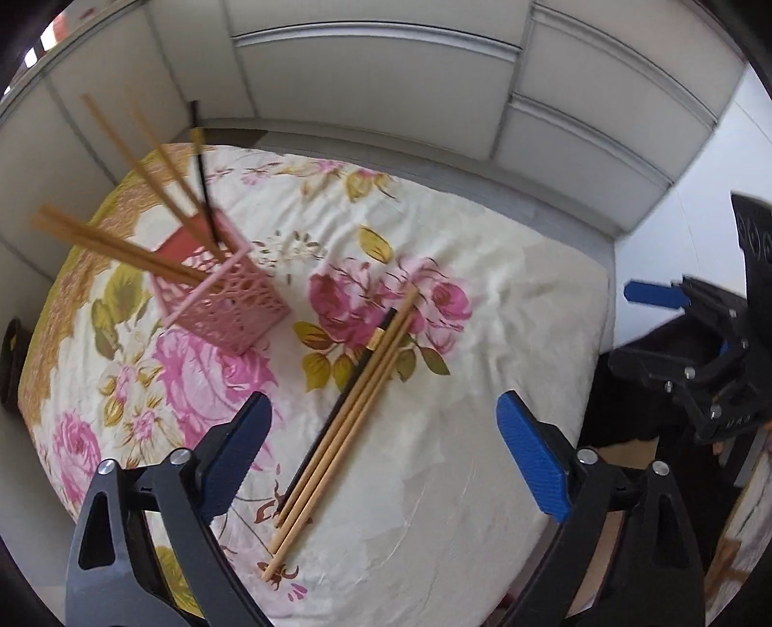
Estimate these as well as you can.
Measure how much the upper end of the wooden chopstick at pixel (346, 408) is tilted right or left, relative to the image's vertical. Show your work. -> Ends: upper (417, 287); lower (275, 525)
Result: Right by 31°.
